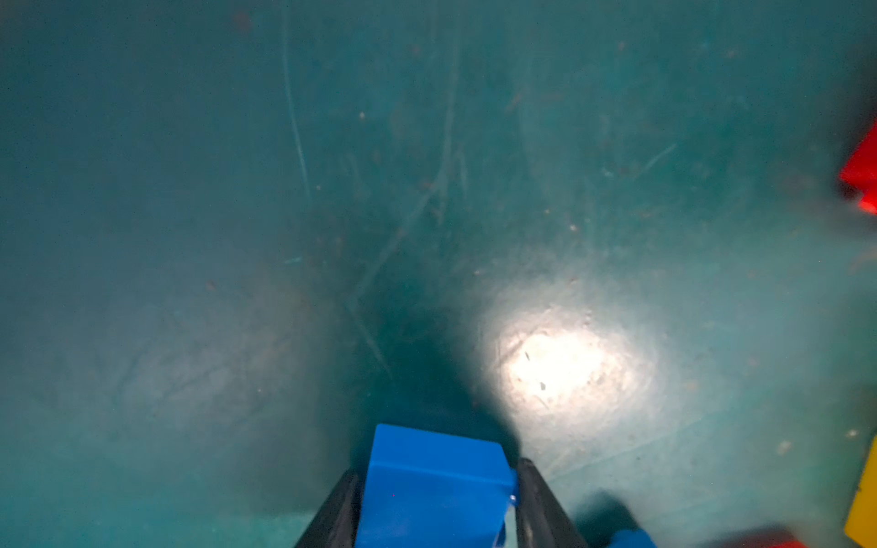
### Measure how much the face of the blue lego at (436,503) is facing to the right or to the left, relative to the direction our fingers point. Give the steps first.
Normal (right, down, forward): (0.07, 0.15, -0.99)
Fingers: (-0.03, -0.40, 0.92)
Result: 3° right

